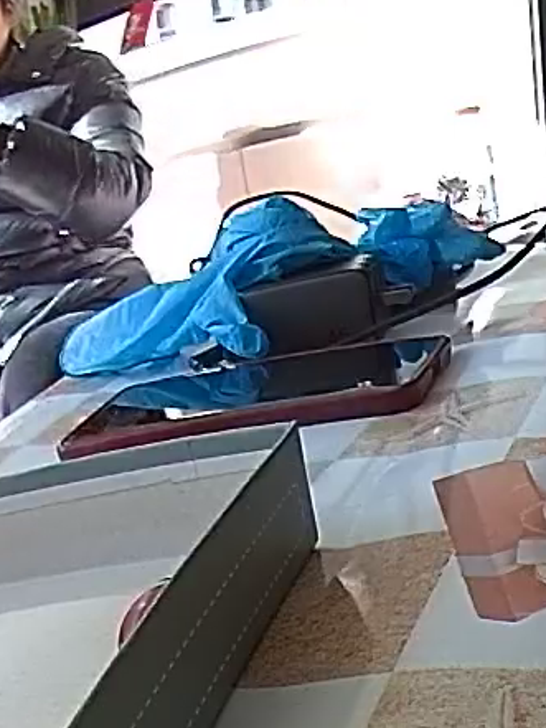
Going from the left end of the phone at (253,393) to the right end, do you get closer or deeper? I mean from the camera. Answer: Closer
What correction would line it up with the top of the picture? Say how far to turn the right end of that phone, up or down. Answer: Turn it 9° down
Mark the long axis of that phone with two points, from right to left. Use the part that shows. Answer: (452,370) and (57,431)
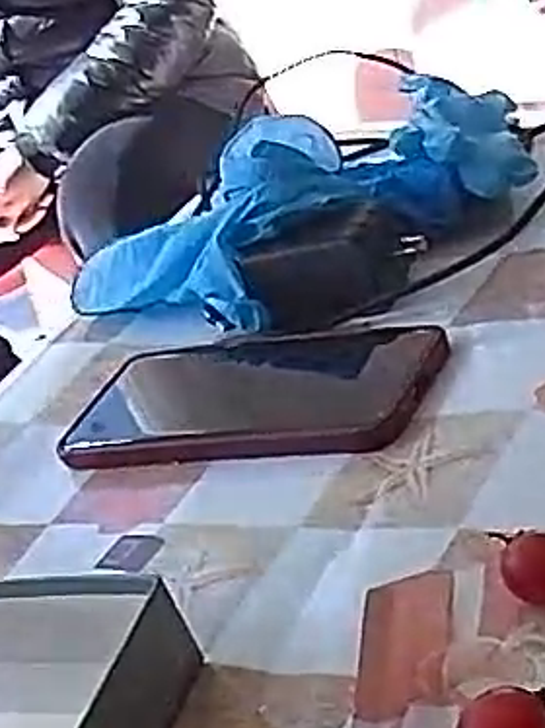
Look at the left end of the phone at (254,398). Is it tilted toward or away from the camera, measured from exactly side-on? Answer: Away
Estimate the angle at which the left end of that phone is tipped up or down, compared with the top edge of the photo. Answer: 7° down
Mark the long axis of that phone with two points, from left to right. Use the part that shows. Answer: (55,428) and (454,378)
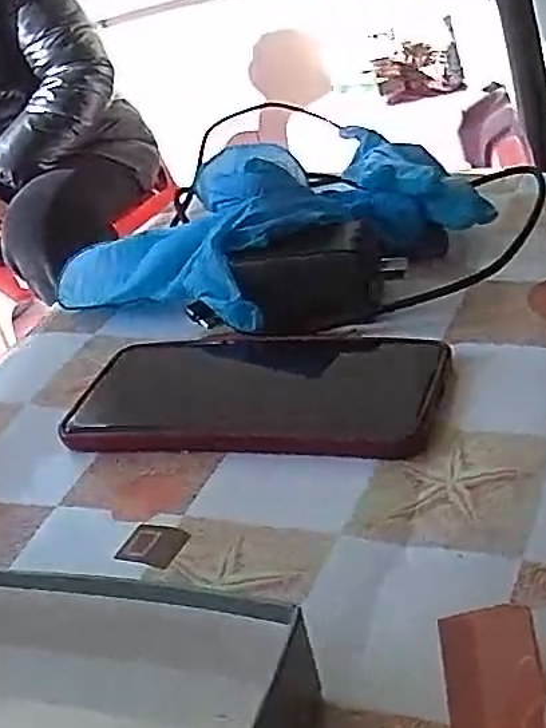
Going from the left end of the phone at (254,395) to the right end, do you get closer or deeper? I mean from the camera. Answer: Closer
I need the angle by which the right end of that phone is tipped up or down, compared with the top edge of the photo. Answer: 1° down
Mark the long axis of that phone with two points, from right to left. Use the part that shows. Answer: (451,406) and (56,400)
